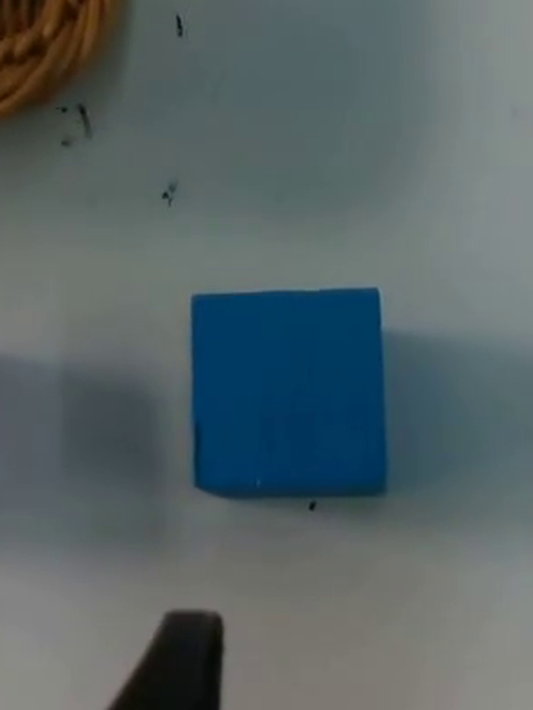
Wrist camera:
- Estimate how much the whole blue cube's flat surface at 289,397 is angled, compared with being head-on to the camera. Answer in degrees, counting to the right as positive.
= -4
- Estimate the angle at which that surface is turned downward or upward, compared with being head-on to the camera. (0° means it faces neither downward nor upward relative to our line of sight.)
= 10 degrees upward
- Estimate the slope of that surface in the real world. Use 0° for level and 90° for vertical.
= 1 degree
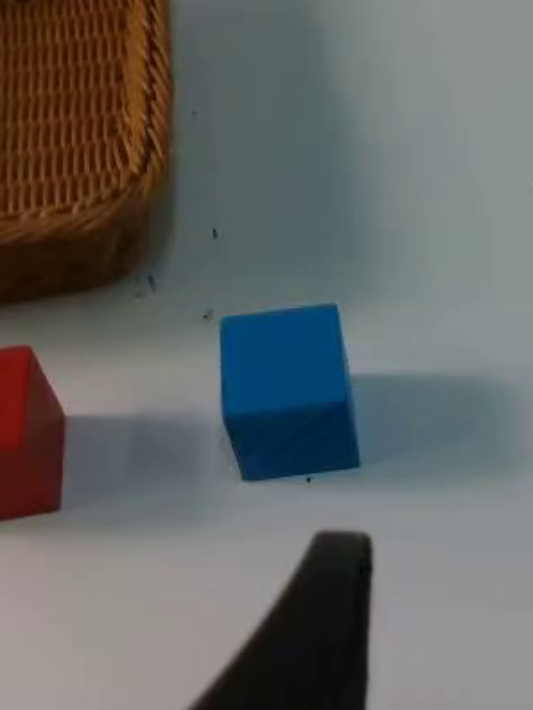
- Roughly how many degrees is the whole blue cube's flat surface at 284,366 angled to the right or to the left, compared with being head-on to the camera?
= 10 degrees to the left
